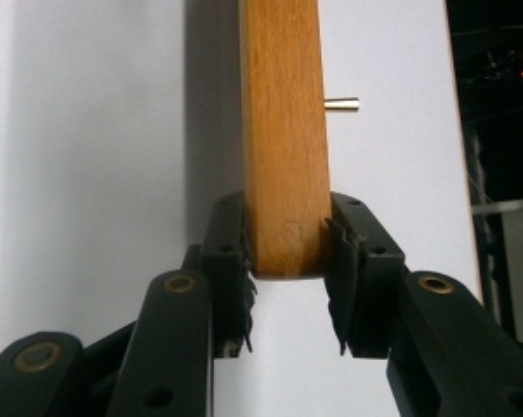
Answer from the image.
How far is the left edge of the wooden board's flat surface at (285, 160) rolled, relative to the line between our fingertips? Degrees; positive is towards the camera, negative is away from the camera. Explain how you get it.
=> Normal (right, down, forward): (0.11, -0.12, -0.99)
Line between the fingertips: (1.00, 0.01, 0.04)
Result: 4
